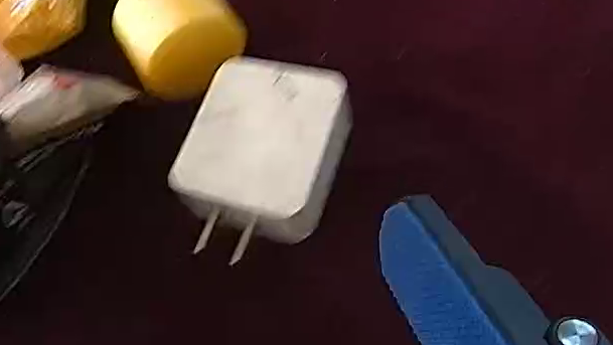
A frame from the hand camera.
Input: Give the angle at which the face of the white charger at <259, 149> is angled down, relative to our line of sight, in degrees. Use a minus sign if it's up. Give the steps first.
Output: Normal (right, down, forward): [-0.15, -0.40, -0.90]
Result: -27
